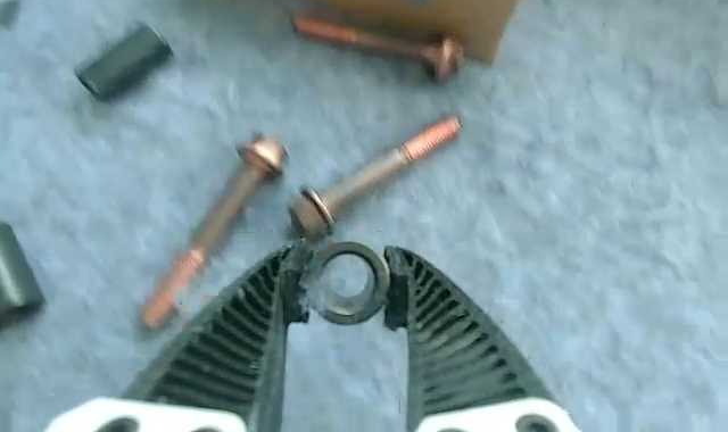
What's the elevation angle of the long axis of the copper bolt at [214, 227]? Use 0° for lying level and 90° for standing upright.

4 degrees

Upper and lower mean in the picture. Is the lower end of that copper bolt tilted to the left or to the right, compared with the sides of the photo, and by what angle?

35 degrees to the left

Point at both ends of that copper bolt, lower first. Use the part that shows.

[146, 325] and [274, 141]

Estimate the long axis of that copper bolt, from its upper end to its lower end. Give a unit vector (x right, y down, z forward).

x=-0.49, y=0.84, z=-0.24

